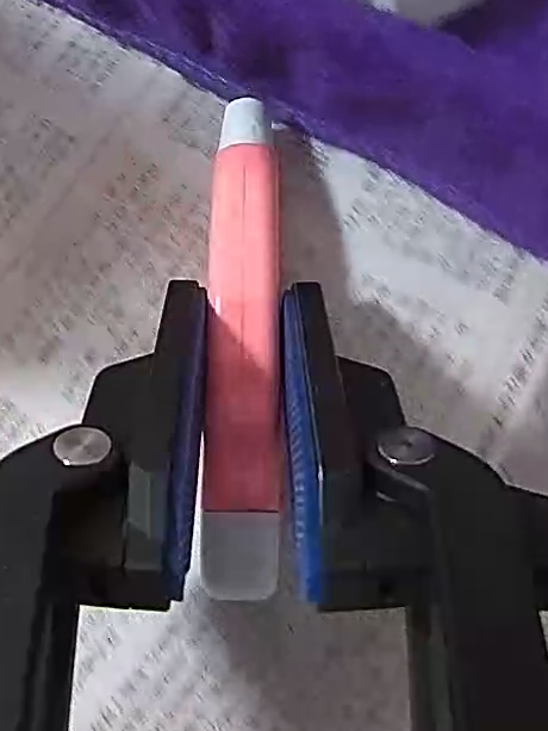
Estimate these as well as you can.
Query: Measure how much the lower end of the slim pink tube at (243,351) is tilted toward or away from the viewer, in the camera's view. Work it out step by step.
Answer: Ends: lower (242,600); upper (244,99)
Axis, upper to lower (right, down, forward): (0.01, 0.95, -0.31)
Result: Toward by 22 deg
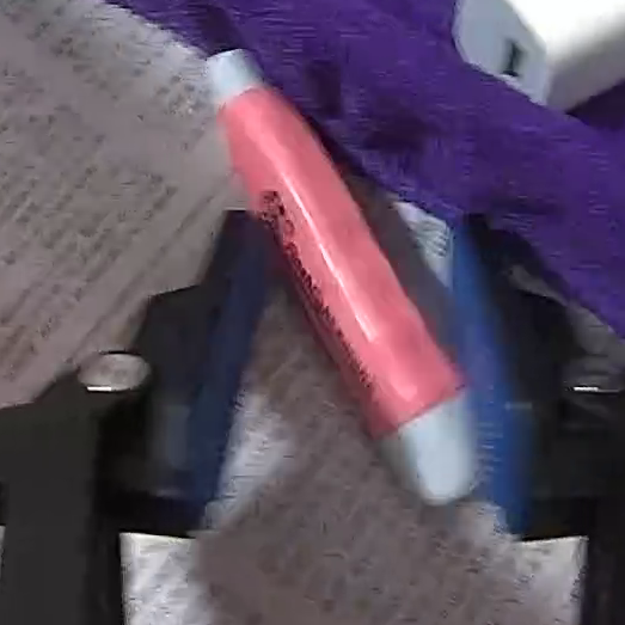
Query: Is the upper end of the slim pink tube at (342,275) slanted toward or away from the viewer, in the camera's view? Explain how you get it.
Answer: Ends: upper (223,52); lower (470,492)
Axis, lower to upper (right, down, forward): (-0.45, -0.86, 0.23)
Result: Away
